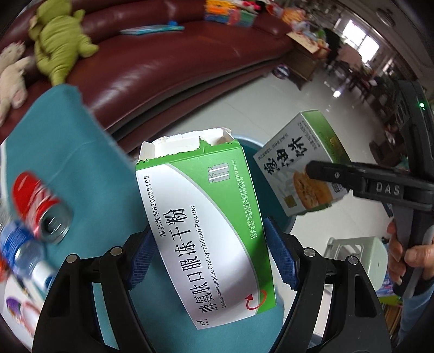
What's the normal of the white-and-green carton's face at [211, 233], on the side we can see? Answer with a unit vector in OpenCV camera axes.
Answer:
[0.18, -0.08, -0.98]
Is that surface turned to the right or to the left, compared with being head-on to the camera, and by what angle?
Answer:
9 degrees to the right
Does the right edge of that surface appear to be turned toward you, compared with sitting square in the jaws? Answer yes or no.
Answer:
no
